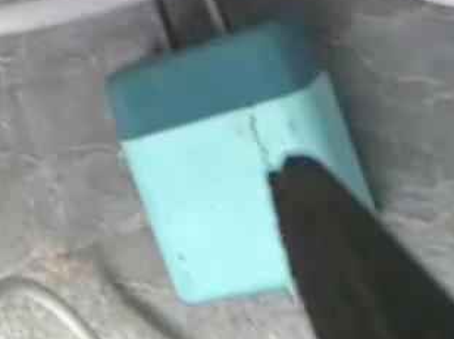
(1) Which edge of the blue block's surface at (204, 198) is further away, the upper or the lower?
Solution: lower
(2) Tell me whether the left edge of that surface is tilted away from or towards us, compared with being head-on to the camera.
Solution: away
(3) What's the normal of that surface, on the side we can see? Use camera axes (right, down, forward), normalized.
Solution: x=-0.18, y=0.39, z=-0.90
